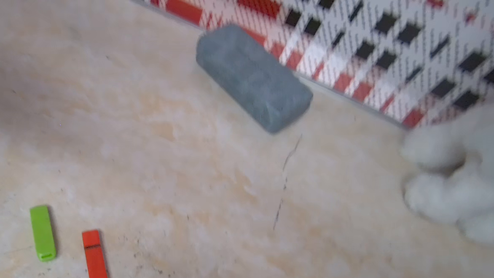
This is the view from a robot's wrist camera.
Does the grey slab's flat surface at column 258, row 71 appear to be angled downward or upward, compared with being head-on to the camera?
Up.

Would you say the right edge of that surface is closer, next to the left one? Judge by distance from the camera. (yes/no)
No.

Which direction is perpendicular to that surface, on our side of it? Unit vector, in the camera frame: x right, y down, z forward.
(0.30, -0.64, -0.71)

